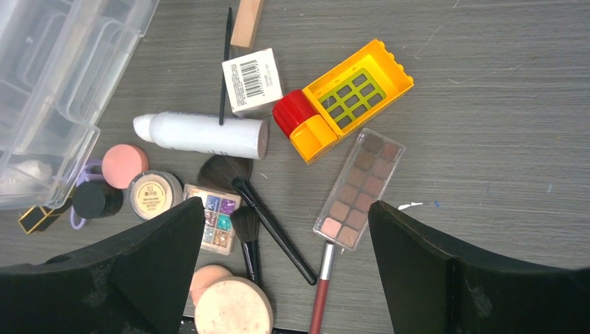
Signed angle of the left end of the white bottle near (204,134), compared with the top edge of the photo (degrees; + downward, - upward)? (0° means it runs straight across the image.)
-8
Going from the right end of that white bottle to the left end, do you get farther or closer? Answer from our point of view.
Farther.
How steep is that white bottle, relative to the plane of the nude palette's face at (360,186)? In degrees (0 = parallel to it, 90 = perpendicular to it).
3°.
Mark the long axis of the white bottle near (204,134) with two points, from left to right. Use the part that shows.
(133,124) and (267,144)
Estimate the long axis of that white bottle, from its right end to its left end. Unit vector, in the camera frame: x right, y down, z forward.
x=-0.98, y=-0.15, z=0.14
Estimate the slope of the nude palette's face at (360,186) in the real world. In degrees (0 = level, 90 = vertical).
4°.
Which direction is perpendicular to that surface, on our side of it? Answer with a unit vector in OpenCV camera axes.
x=-0.19, y=-0.02, z=-0.98
